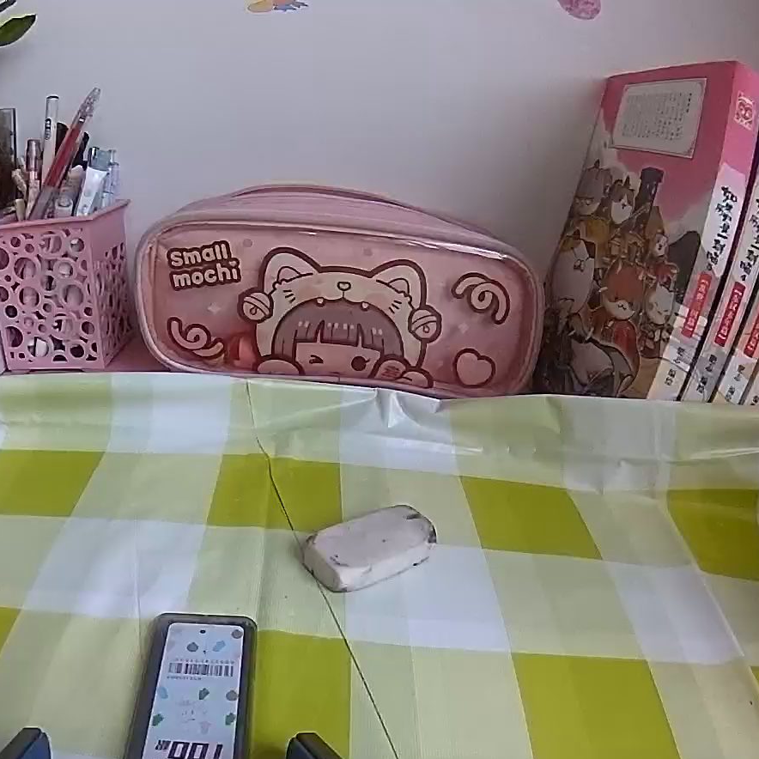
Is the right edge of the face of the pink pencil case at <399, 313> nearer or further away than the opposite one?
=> further away
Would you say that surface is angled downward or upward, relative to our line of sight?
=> down
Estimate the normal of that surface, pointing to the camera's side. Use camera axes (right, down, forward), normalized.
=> x=0.14, y=0.33, z=-0.93
